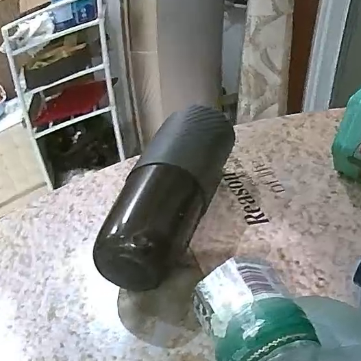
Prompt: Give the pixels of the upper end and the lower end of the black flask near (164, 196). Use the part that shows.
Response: (213, 107) and (125, 290)

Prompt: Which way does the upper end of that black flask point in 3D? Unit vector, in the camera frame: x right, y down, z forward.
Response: x=0.31, y=-0.72, z=0.62

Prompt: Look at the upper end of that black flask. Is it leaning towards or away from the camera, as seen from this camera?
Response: Away.

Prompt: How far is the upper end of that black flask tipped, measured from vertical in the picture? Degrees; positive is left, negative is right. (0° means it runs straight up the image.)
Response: -25

